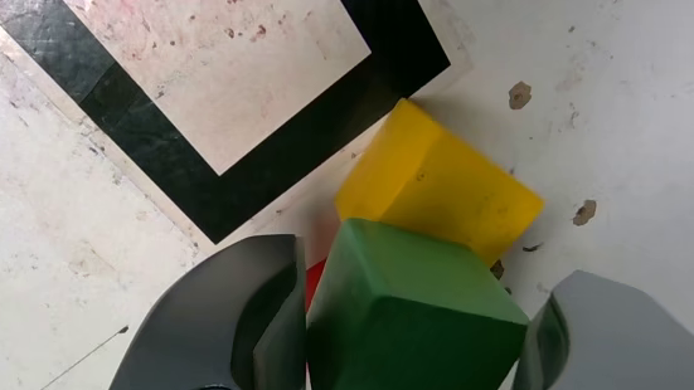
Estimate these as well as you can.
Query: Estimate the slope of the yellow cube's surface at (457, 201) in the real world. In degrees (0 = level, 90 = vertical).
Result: 3 degrees
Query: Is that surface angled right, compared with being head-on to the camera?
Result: yes
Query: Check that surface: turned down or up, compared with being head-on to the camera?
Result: down
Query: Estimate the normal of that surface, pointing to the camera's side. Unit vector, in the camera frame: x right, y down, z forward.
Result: [0.19, 0.33, -0.93]
